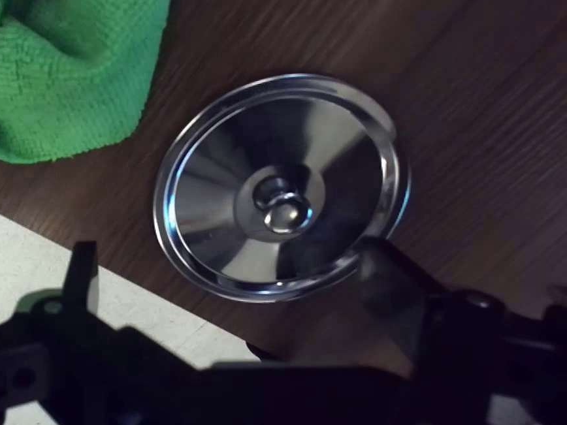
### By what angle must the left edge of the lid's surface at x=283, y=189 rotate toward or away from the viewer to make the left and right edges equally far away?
Turn it away from the viewer by 16°

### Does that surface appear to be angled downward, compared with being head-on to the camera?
Yes

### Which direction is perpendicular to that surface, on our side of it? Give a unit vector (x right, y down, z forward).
(0.25, 0.49, -0.84)

